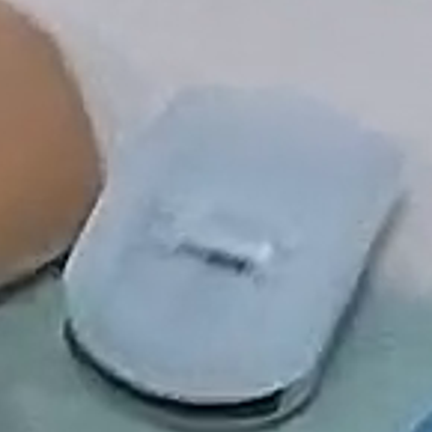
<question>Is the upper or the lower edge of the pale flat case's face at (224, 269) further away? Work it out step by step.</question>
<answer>Normal (right, down, forward): [0.03, -0.61, -0.79]
Result: the upper edge</answer>
